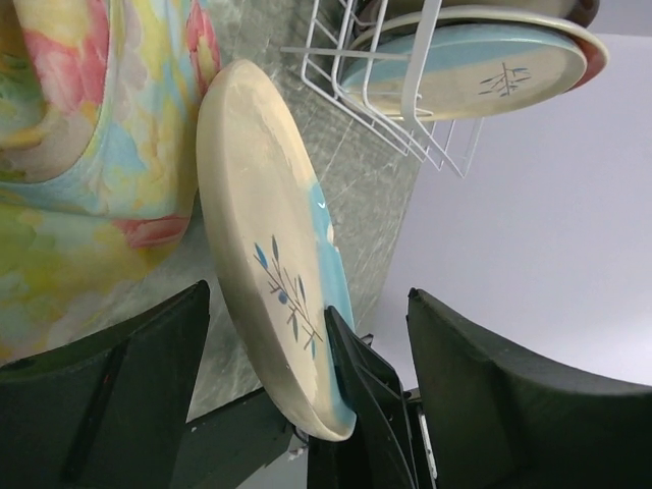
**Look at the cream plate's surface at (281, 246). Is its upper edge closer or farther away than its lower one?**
Farther away

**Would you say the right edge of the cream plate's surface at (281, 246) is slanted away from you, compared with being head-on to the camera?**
Yes

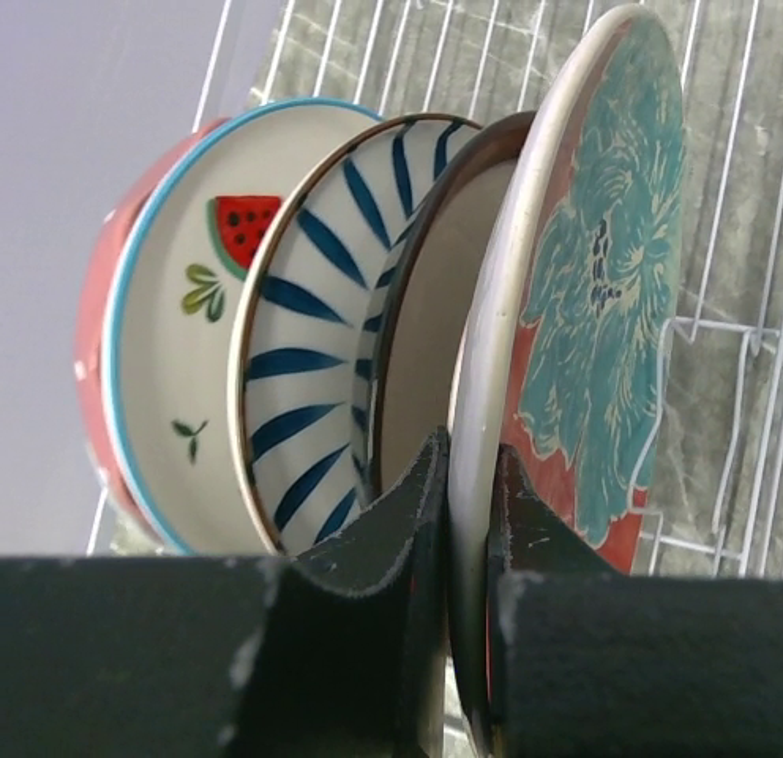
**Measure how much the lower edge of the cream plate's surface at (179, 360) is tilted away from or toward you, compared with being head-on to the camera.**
7° away

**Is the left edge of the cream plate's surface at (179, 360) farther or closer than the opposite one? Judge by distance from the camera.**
Closer

